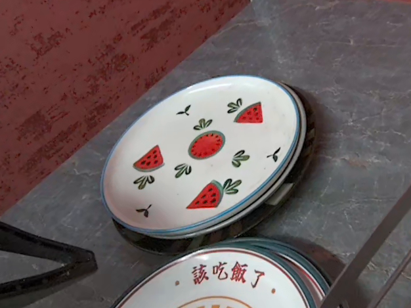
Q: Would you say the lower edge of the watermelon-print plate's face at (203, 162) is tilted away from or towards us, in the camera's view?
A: Towards
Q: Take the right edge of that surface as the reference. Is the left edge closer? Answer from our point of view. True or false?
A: False
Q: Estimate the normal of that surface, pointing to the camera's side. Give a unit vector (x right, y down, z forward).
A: x=-0.38, y=-0.69, z=-0.61
